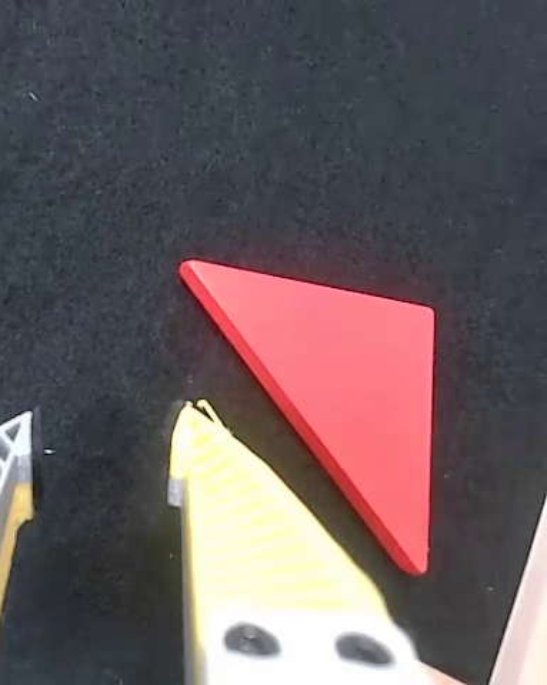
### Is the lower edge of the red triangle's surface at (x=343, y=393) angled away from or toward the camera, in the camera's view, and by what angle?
8° toward

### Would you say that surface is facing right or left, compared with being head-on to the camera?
right

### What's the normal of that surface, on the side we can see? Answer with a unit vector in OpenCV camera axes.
[0.43, -0.19, -0.88]

